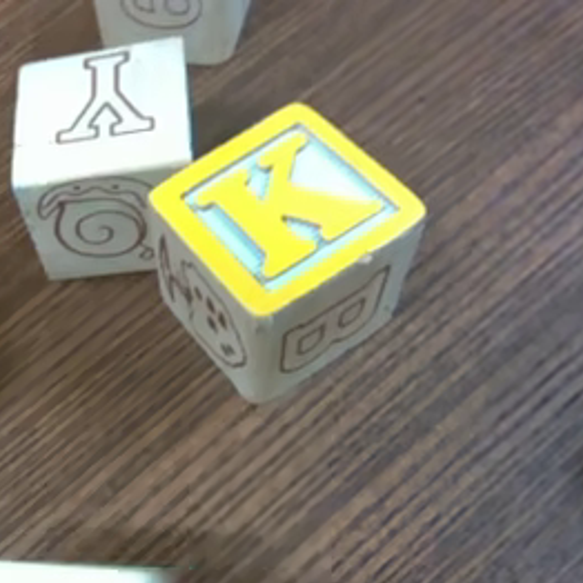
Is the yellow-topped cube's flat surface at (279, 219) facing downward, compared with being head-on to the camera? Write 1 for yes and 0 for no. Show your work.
Normal (right, down, forward): (0.05, -0.54, -0.84)
Result: 0
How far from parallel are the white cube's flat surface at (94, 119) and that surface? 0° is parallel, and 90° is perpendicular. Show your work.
Normal (right, down, forward): (0.01, -0.51, -0.86)
Other normal: (0.05, -0.54, -0.84)
Result: 3°
